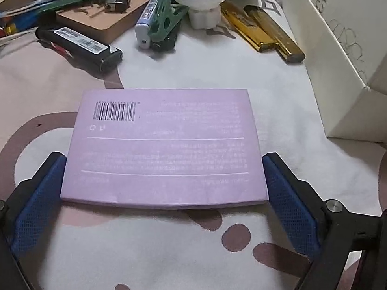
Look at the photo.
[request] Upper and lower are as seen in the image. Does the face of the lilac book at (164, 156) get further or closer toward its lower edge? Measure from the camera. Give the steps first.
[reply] Normal (right, down, forward): x=0.08, y=-0.43, z=-0.90
Result: closer
